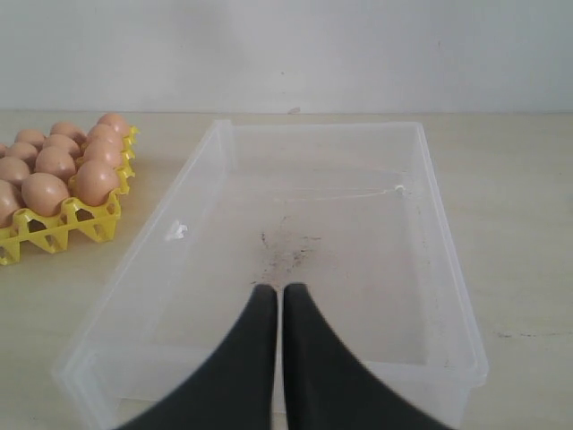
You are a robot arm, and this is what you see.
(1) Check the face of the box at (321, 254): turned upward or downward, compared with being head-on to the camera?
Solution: up
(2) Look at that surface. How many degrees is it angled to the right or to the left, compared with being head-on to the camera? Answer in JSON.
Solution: {"direction": "left", "degrees": 5}
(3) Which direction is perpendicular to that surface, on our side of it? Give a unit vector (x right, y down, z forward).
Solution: [-0.10, -0.81, -0.57]
